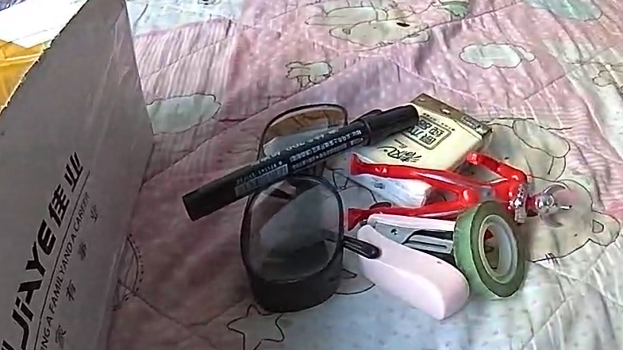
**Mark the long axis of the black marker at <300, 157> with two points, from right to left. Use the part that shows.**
<417, 111> and <187, 211>

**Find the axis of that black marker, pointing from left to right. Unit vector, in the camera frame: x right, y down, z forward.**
(0.87, -0.38, 0.33)

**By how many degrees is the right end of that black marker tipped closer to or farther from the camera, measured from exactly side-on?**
Farther by 20°

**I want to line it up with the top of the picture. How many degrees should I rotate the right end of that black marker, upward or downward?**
Turn it down by 24°

